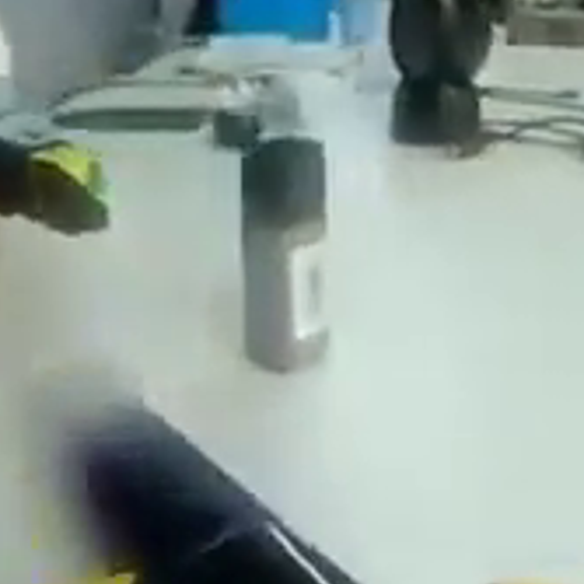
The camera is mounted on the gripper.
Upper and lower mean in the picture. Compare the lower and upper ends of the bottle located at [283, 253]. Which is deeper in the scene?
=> lower
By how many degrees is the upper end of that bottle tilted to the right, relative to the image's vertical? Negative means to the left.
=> -2
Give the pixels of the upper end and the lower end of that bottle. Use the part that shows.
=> [280, 134] and [287, 372]
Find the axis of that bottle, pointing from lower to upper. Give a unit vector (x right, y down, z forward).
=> x=-0.03, y=-0.93, z=-0.36
